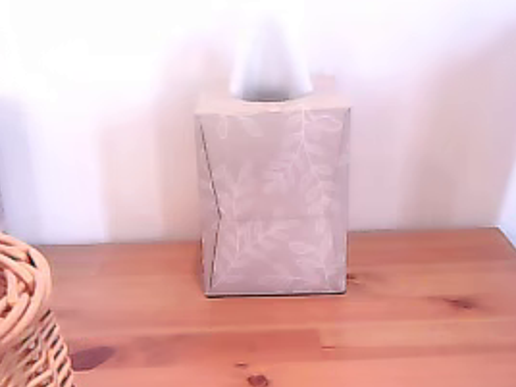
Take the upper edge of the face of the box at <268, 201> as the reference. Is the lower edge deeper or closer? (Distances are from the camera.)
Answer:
Deeper.
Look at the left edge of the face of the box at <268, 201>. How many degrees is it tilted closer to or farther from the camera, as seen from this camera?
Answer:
0 degrees.
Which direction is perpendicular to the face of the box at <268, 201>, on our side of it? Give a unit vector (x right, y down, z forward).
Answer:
x=-0.01, y=0.30, z=-0.95
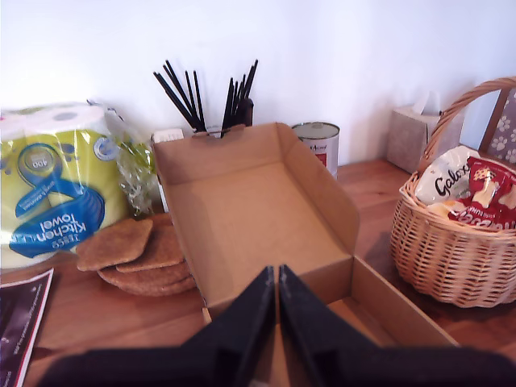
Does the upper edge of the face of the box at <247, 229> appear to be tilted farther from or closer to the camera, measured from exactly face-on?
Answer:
Farther.
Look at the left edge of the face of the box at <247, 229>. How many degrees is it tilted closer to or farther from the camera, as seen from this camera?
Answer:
Closer by 4 degrees.
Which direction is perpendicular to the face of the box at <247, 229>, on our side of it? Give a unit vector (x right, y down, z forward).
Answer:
x=0.07, y=-0.72, z=-0.69
